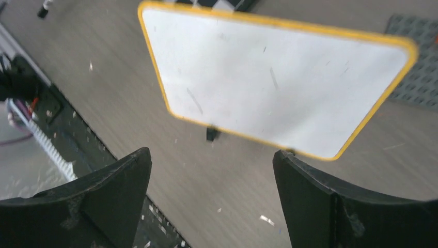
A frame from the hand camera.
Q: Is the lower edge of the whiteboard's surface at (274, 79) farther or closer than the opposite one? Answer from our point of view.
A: Farther
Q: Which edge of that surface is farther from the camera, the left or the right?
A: Left
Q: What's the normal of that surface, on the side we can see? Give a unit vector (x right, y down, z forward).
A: [-0.36, 0.74, -0.56]
